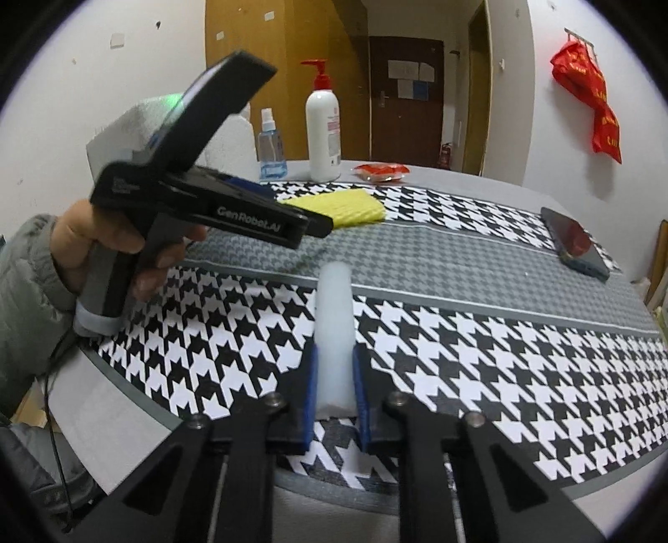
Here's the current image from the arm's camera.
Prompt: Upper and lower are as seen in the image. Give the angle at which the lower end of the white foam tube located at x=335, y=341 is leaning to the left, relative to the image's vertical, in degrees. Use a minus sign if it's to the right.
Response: -2

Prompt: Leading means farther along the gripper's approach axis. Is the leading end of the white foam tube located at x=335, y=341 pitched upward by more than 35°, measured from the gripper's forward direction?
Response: No

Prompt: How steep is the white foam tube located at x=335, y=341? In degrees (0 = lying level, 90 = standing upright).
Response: 3°

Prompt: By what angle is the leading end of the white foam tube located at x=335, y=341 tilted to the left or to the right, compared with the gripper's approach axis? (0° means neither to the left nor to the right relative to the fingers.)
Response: 2° left

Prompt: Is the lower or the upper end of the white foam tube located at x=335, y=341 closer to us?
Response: Lower

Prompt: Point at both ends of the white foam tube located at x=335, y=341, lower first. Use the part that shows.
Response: x=337, y=419 and x=332, y=262

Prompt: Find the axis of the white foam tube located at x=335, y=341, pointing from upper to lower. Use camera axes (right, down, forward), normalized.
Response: [0.02, 0.54, -0.84]

